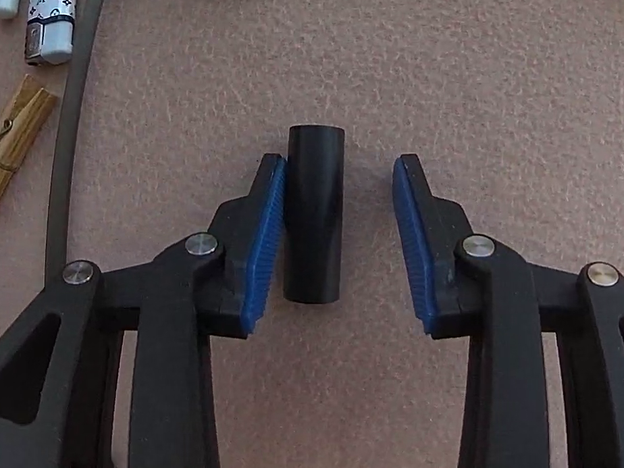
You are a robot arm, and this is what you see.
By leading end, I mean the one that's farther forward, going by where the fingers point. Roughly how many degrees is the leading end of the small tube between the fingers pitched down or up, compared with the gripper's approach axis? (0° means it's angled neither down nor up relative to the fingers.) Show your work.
Ends: upper (316,125); lower (313,303)
Axis, lower to upper (right, down, forward): (0.02, -0.98, -0.21)
Fingers: (0.06, -0.63, 0.78)
Result: 63° up.

